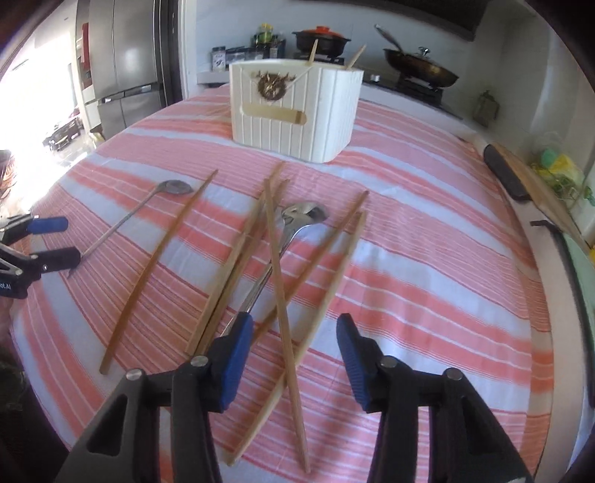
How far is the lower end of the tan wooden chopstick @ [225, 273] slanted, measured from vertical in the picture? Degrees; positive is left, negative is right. 25
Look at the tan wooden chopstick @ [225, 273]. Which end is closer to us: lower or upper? The lower end.
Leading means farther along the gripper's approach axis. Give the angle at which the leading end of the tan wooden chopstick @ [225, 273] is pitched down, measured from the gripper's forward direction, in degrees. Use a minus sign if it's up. -37
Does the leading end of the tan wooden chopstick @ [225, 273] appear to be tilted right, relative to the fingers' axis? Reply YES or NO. YES
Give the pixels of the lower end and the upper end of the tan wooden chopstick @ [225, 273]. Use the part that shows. [189, 355] and [266, 192]
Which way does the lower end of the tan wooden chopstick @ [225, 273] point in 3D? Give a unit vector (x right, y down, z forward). x=-0.22, y=0.72, z=-0.66
